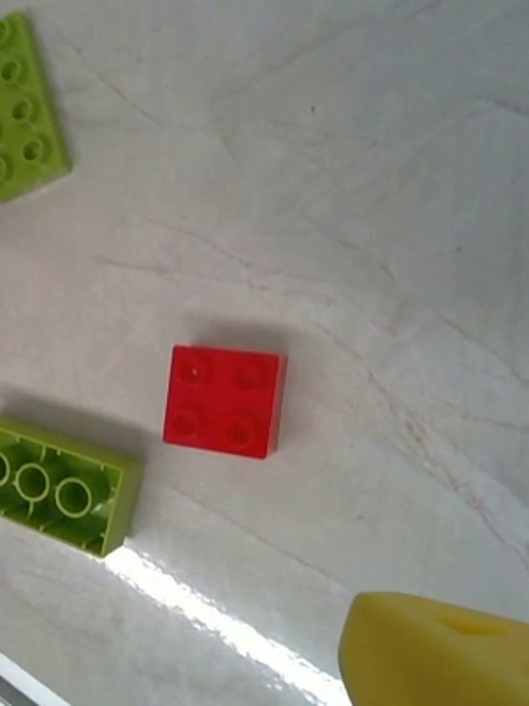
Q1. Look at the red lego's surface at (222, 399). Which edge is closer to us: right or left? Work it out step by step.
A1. Normal (right, down, forward): [-0.15, -0.02, -0.99]
Result: Right

